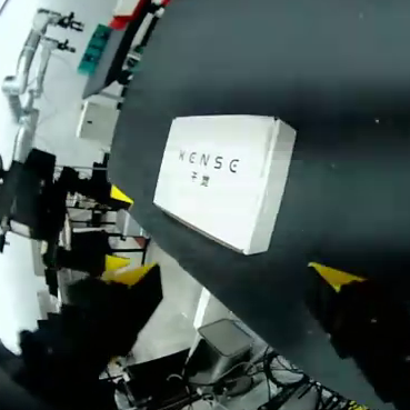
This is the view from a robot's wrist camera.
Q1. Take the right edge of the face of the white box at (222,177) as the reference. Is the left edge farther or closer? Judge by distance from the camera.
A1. Farther.

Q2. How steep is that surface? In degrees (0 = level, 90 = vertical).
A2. 1°.

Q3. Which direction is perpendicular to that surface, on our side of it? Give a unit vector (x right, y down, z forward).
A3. [-0.75, -0.08, -0.66]

